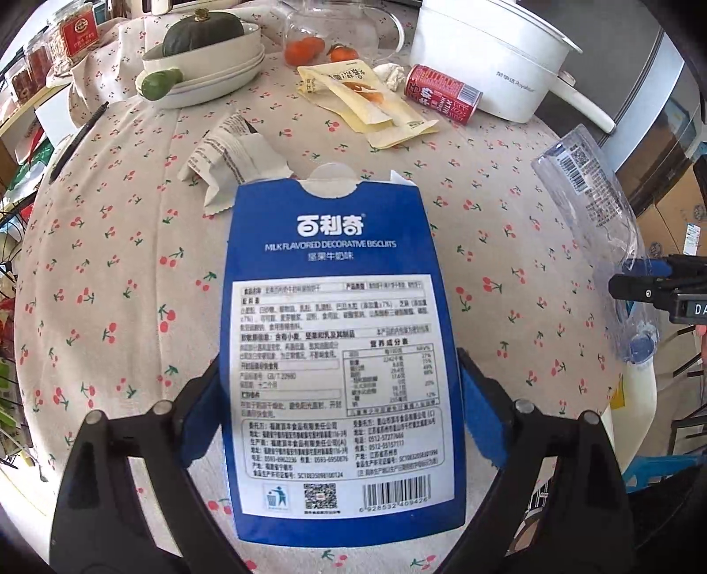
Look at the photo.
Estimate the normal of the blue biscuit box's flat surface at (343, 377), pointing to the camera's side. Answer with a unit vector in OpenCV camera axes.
x=0.10, y=-0.36, z=-0.93

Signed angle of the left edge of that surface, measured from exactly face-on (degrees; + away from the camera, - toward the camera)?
-4

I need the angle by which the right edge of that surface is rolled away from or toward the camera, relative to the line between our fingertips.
Away from the camera by 3°

